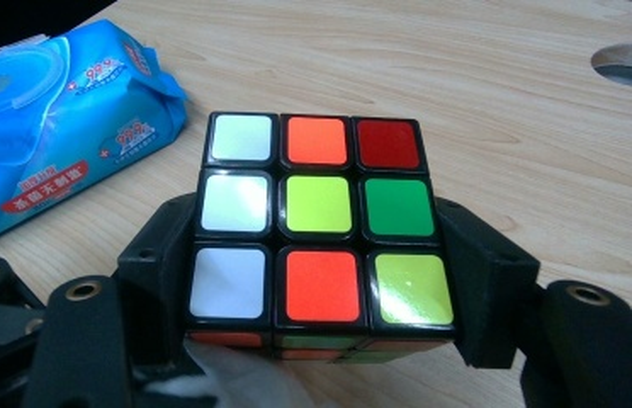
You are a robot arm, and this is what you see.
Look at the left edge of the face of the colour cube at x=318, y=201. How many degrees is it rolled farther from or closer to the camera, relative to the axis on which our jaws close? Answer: 0 degrees.
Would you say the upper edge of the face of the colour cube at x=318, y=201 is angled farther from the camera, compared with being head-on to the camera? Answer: Yes.
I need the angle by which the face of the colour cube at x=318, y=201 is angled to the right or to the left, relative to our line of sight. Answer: 8 degrees right.
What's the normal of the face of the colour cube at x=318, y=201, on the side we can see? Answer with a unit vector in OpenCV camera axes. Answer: [0.12, -0.47, -0.88]
